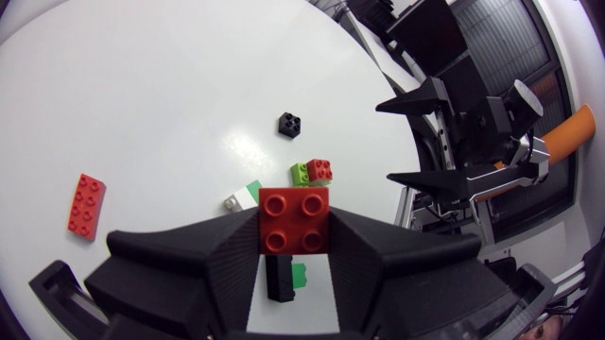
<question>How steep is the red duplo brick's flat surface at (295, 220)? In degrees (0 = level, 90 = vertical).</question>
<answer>38°.</answer>
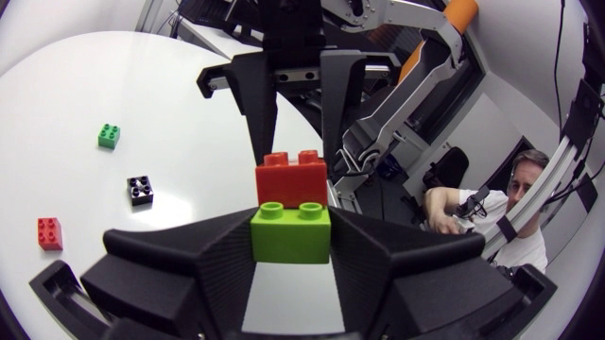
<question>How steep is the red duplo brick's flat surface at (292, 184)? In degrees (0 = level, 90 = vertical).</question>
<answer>71°.</answer>
